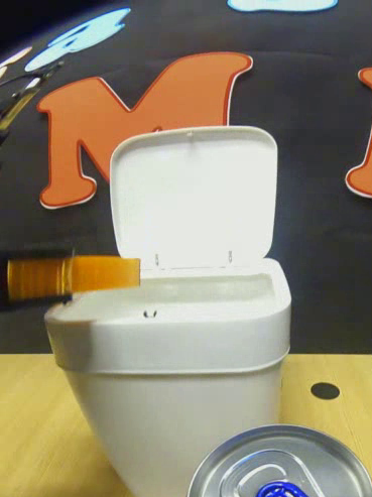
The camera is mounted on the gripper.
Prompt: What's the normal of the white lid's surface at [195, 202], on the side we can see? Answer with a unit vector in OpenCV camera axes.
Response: x=-0.24, y=0.21, z=-0.95

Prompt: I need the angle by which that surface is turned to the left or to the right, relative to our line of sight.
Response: 13° left

